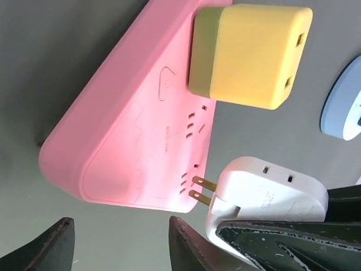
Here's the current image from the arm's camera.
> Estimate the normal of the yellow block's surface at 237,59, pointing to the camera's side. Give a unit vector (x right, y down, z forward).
x=-0.50, y=0.36, z=-0.79
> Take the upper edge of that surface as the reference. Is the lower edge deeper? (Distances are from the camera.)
yes
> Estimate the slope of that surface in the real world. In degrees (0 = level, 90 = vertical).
75°
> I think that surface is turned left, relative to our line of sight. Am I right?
yes
